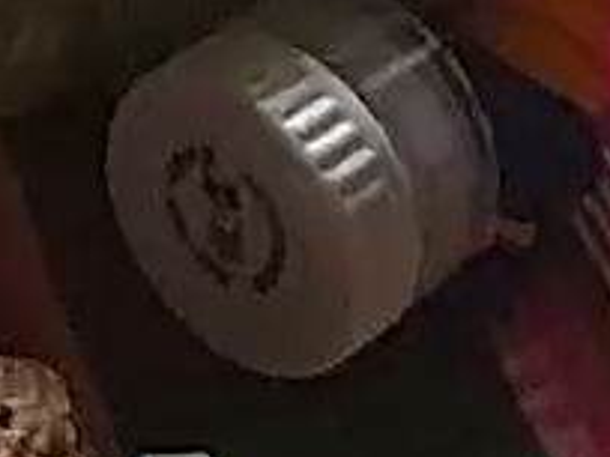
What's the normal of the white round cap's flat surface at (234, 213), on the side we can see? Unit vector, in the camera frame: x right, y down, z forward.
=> x=-0.60, y=0.42, z=-0.68
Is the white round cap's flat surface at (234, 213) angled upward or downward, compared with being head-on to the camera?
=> Downward.
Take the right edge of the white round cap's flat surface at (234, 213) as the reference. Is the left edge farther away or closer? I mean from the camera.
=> Farther away.
